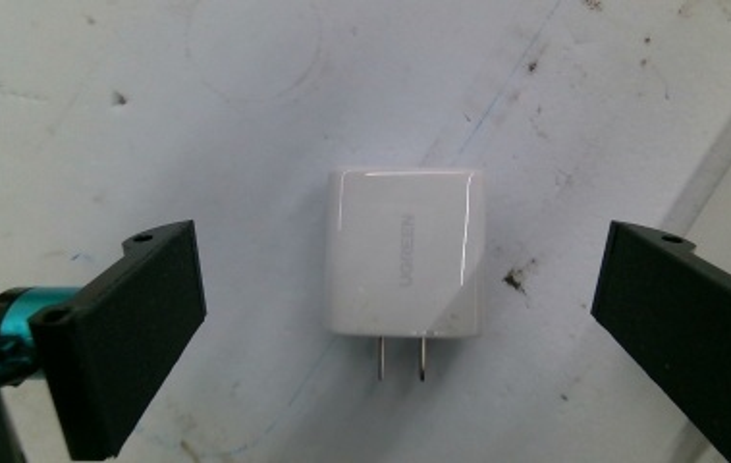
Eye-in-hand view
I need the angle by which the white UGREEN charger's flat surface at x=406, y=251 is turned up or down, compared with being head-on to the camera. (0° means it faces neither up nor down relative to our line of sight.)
Up by 3°
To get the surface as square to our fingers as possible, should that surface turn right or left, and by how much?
Turn it right by 2°
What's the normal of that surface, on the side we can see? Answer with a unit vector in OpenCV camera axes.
x=-0.02, y=-0.11, z=-0.99
